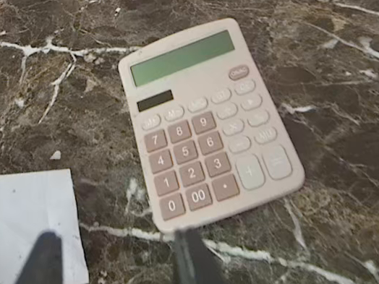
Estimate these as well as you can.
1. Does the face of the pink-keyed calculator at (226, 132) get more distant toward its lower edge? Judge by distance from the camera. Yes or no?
no
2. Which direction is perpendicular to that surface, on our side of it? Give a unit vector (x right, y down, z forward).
x=-0.19, y=-0.39, z=-0.90
